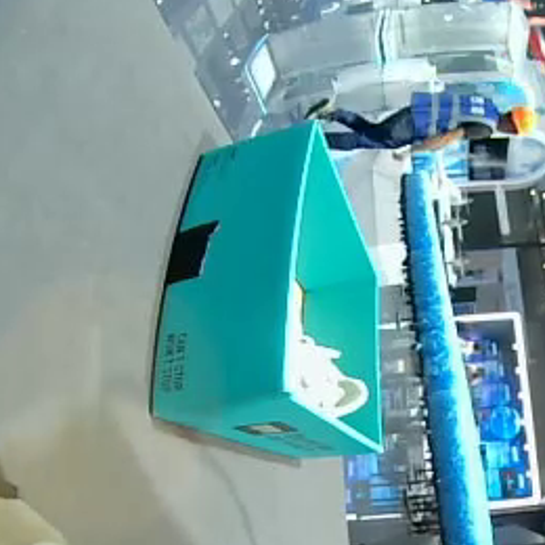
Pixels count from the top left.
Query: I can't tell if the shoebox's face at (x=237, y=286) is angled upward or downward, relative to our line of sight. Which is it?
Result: Upward.
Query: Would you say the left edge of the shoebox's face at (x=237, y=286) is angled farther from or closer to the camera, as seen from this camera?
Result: Farther from the camera.
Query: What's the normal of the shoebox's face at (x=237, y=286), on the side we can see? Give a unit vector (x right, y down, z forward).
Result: (-0.43, -0.46, -0.78)
